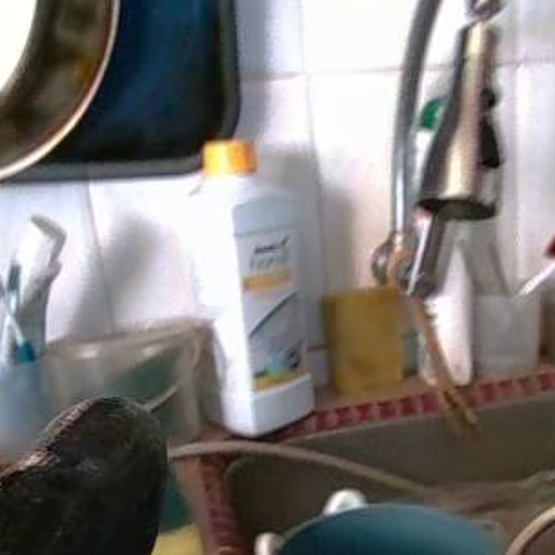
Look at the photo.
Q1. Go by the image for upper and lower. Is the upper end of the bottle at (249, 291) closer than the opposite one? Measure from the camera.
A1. Yes.

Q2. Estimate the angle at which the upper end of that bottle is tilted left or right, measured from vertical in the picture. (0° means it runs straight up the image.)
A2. 7° left.

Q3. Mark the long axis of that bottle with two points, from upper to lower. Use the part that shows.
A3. (231, 139) and (265, 434)

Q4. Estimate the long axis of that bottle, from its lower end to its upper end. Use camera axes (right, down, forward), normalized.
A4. (-0.10, -0.98, -0.15)

